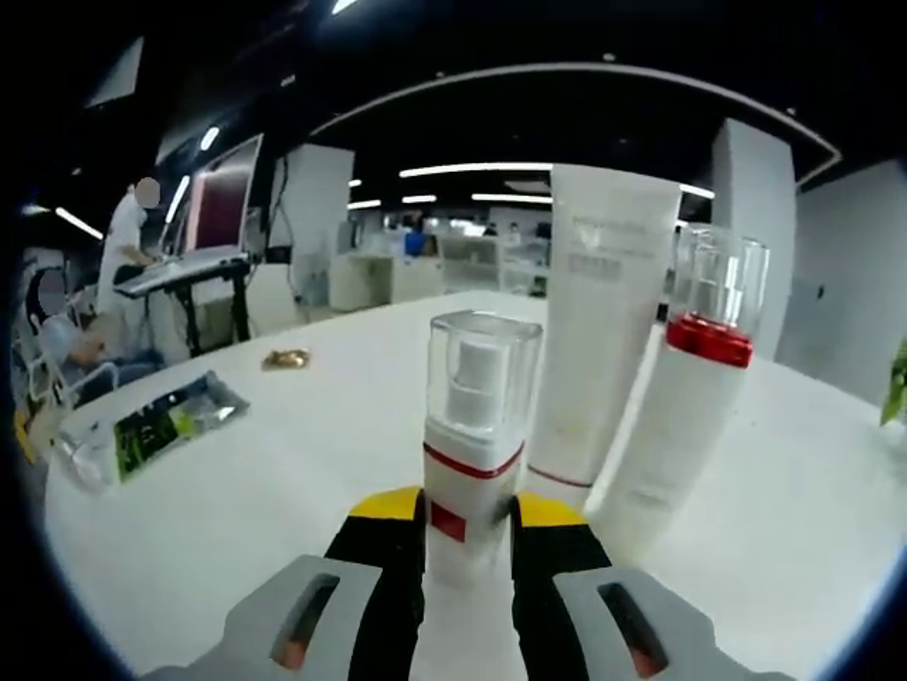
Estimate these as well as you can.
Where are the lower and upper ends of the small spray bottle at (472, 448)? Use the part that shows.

(458, 582) and (484, 312)

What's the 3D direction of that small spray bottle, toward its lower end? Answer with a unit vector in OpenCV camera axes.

[-0.07, 0.98, 0.21]

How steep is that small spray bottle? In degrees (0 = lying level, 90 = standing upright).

84 degrees

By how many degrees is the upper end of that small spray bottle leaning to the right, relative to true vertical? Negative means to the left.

-1

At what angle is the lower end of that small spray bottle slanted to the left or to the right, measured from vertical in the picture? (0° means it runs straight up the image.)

To the left by 6 degrees

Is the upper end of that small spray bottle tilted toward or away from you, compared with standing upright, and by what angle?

Away from me by 6 degrees

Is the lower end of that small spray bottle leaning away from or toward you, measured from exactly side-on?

Away from me

